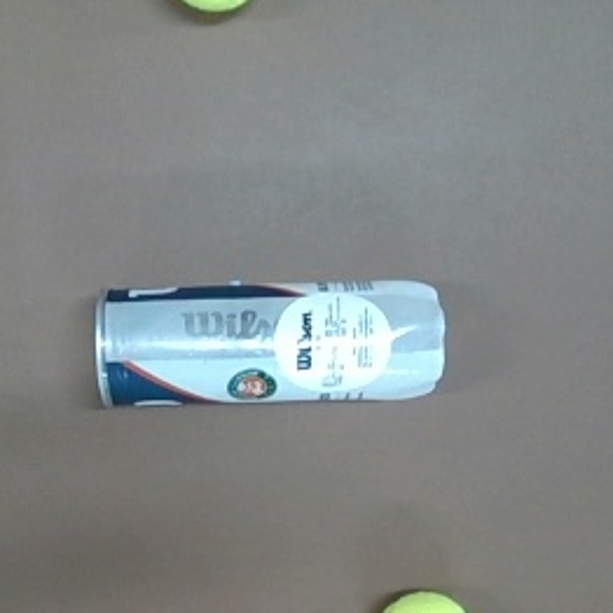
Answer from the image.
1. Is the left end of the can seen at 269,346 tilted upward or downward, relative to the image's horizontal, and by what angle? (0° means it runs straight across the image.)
2 deg down
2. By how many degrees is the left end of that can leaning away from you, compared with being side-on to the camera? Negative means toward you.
-4
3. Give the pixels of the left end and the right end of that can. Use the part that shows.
98,351 and 443,341
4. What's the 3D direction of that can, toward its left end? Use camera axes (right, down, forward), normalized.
[-0.99, 0.02, -0.11]
